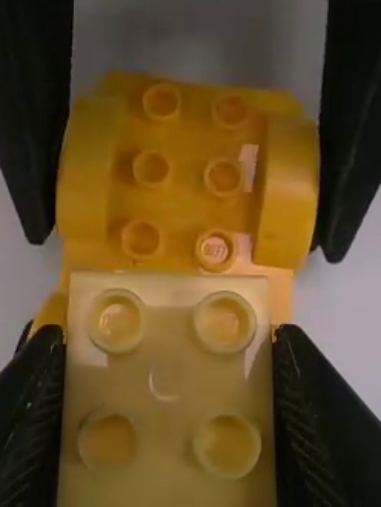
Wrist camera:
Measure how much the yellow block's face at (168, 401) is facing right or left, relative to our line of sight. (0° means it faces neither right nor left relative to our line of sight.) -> 1° right.
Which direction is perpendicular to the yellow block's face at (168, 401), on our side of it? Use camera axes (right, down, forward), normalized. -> [0.05, -0.19, -0.98]
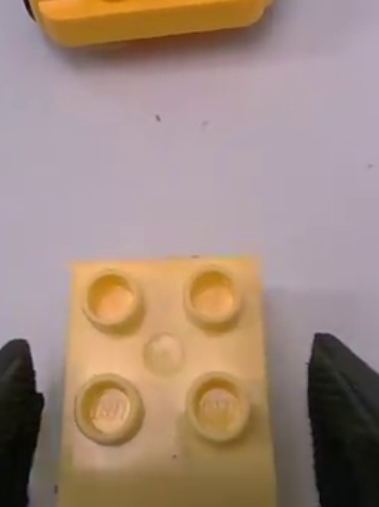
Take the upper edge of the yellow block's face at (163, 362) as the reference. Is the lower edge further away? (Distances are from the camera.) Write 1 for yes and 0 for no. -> 0
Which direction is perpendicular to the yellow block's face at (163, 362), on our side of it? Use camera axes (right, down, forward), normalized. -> [-0.05, -0.33, -0.94]
